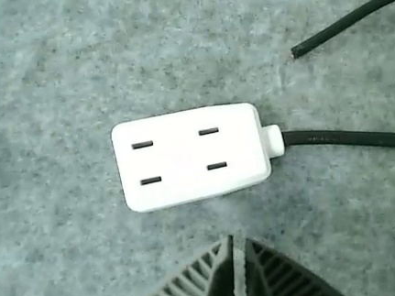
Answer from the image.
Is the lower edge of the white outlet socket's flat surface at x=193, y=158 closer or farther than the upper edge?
closer
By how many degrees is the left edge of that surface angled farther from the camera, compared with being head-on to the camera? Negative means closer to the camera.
4
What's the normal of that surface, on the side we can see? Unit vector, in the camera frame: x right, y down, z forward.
(-0.06, -0.17, -0.98)
